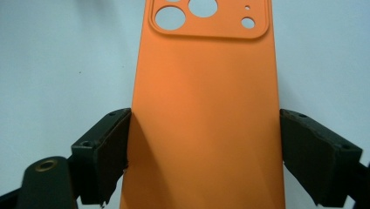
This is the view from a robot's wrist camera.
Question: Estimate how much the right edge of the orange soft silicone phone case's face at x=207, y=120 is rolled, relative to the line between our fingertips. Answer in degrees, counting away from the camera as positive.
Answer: -1

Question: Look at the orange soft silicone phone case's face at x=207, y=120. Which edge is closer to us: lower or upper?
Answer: The lower edge.

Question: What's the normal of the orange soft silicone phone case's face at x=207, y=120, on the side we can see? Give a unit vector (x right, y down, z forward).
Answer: x=-0.01, y=-0.23, z=-0.97

